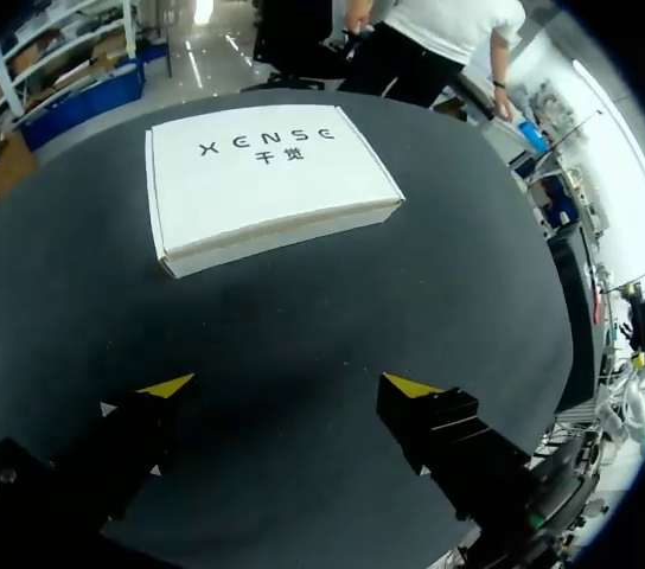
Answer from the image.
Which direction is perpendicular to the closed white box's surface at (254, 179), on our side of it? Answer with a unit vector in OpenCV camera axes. x=0.31, y=-0.30, z=-0.90
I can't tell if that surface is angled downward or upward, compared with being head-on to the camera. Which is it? Up
